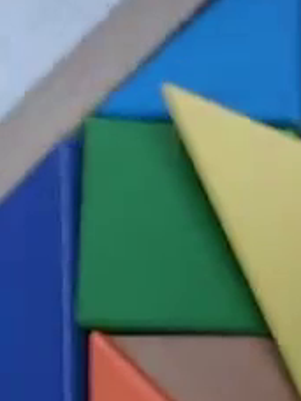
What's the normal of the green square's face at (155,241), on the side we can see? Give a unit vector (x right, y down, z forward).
x=-0.35, y=-0.27, z=-0.90
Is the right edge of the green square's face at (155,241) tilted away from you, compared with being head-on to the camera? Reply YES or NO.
NO
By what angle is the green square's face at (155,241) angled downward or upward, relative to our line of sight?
Upward by 14 degrees.
